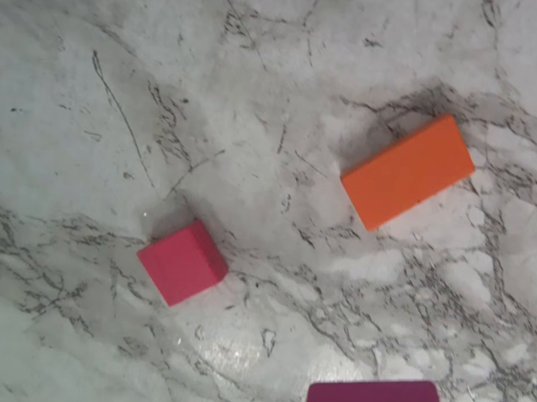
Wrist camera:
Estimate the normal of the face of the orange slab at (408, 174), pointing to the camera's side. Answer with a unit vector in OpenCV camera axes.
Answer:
[-0.17, 0.25, -0.95]
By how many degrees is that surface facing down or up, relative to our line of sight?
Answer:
down by 11°
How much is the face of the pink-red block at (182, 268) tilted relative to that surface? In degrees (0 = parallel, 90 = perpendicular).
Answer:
1°
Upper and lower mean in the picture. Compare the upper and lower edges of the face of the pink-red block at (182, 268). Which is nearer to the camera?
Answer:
the upper edge
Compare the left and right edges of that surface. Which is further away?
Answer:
the left edge
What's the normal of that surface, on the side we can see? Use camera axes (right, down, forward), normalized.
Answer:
[-0.17, 0.24, -0.96]
